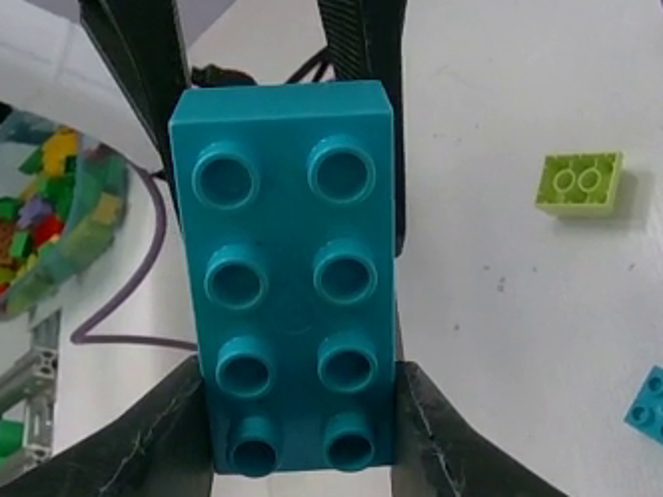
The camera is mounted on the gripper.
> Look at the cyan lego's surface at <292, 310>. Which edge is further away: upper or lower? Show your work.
Normal (right, down, forward): [0.02, 0.41, -0.91]
Result: lower
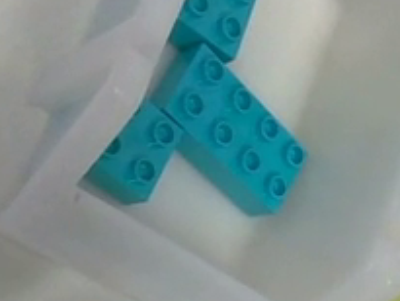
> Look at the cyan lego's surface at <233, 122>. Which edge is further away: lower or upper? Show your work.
Normal (right, down, forward): [0.50, -0.11, -0.86]
Result: upper
